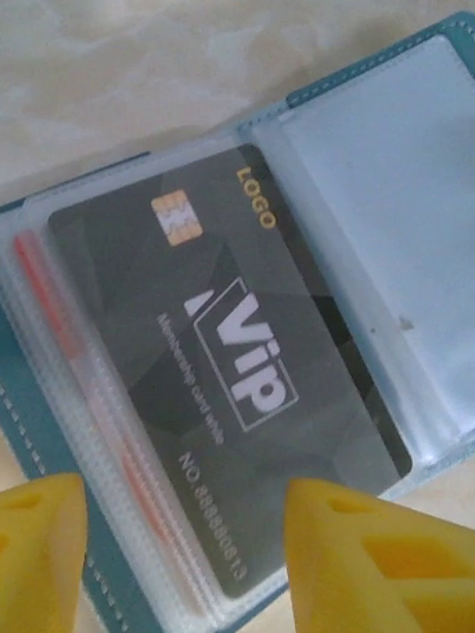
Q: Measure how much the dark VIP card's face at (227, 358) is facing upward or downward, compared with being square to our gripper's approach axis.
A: 37° up.
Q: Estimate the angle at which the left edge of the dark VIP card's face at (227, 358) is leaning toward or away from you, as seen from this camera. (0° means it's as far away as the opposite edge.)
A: 23° toward.
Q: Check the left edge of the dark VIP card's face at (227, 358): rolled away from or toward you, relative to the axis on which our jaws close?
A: Toward.
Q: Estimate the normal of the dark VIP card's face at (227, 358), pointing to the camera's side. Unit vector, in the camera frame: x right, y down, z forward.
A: x=0.40, y=-0.16, z=-0.90
